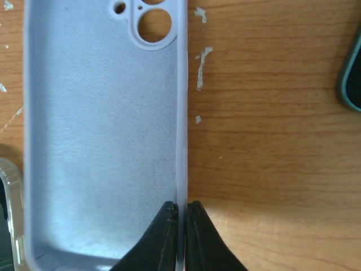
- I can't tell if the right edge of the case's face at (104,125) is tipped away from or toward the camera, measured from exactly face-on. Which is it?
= Toward
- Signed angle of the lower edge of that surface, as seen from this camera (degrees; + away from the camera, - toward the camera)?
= 5
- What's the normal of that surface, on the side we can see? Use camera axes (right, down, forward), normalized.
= x=-0.23, y=0.12, z=-0.96
